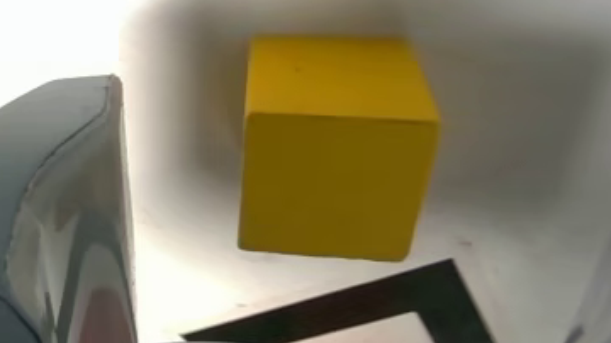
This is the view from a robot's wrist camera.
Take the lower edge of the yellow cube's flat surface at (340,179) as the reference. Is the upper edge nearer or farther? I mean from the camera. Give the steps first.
Normal (right, down, forward): x=0.04, y=0.52, z=-0.85
Result: Nearer
